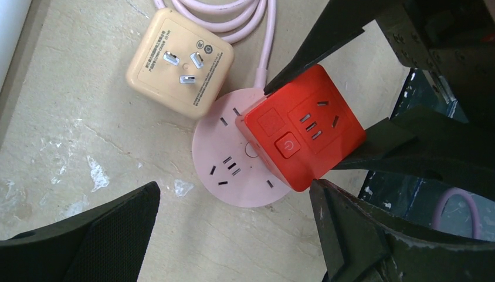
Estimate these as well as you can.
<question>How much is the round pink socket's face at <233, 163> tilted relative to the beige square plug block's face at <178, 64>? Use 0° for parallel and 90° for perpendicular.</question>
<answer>2°</answer>
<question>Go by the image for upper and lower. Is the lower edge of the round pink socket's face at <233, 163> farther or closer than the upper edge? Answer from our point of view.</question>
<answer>farther</answer>
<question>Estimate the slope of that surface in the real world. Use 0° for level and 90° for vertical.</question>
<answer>2°</answer>
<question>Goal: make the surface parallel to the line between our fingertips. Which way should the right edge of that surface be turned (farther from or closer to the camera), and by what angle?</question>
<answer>turn it 11° closer to the camera</answer>
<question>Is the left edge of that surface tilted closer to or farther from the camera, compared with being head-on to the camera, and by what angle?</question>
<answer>7° closer</answer>
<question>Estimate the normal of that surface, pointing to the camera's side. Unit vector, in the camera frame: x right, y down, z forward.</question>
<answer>[0.17, 0.13, -0.98]</answer>
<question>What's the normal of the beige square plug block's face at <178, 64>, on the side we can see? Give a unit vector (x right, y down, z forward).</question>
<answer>[0.21, 0.16, -0.97]</answer>
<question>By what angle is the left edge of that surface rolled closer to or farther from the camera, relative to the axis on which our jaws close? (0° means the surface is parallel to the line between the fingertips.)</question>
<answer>12° closer</answer>
